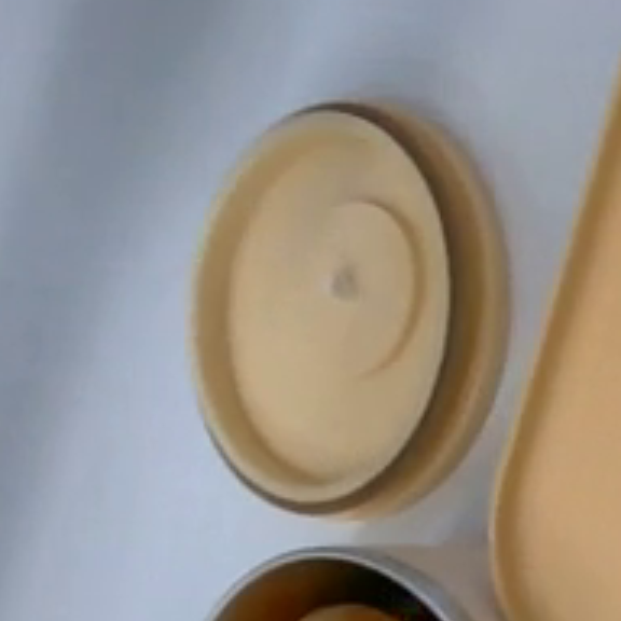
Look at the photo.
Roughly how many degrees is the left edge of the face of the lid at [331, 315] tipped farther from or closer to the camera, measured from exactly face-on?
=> 50 deg farther from the camera
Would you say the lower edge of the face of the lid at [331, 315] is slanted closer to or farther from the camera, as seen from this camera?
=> Closer to the camera
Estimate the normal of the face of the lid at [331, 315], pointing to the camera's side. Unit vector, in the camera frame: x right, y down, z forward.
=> [-0.77, -0.09, -0.63]
